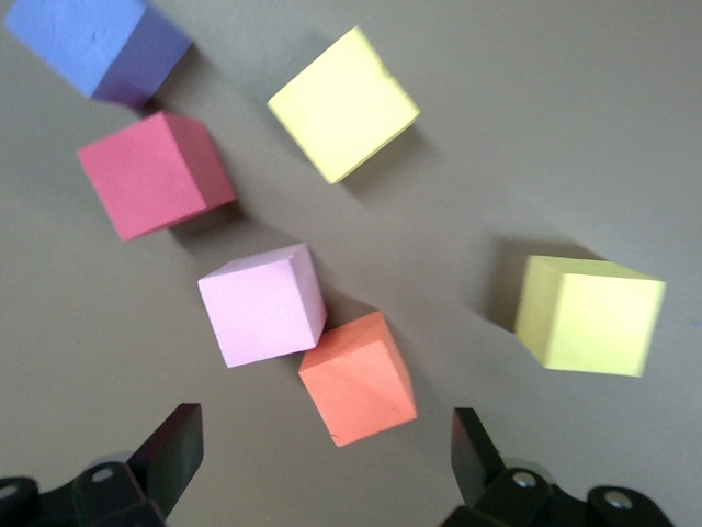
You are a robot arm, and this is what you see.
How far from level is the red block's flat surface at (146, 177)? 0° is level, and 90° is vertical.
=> 1 deg
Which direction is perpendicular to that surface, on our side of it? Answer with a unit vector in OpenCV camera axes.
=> x=-0.04, y=0.21, z=-0.98
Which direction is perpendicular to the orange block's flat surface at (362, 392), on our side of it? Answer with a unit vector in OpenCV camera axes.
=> x=-0.03, y=0.22, z=-0.98
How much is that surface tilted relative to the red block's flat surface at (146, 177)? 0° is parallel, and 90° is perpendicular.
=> 1 deg
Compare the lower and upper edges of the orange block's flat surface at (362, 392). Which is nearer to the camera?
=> upper
